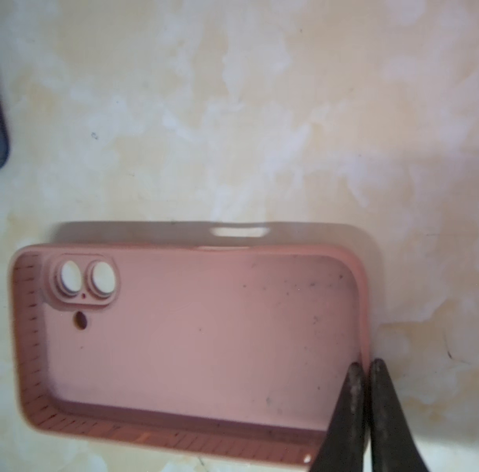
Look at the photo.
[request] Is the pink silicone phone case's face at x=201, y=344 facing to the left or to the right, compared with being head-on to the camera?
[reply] to the left
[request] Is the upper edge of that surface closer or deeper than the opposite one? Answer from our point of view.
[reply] closer
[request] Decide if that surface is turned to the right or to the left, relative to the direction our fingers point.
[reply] to the left
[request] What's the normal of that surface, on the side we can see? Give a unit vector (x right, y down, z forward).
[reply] [-0.57, 0.12, -0.81]
